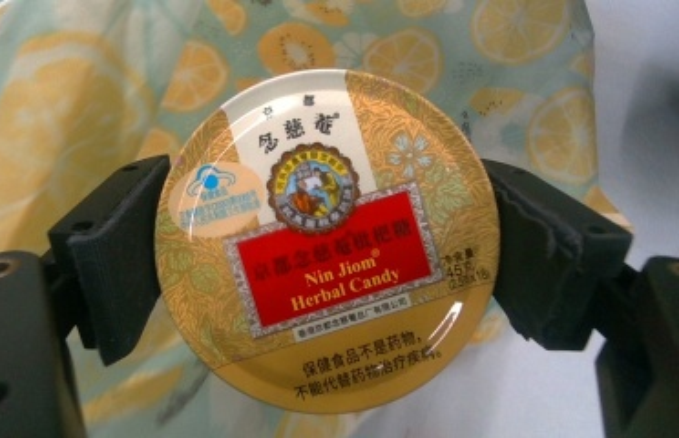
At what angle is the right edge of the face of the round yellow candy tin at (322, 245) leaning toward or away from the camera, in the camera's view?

7 degrees away from the camera

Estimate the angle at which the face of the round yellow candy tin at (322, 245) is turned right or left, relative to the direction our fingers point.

3 degrees right

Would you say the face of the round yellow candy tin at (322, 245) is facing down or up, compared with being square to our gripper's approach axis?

up

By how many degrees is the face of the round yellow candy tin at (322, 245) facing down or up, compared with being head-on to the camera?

5 degrees down

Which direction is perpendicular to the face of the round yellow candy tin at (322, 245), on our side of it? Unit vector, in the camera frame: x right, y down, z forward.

x=0.17, y=0.02, z=-0.99

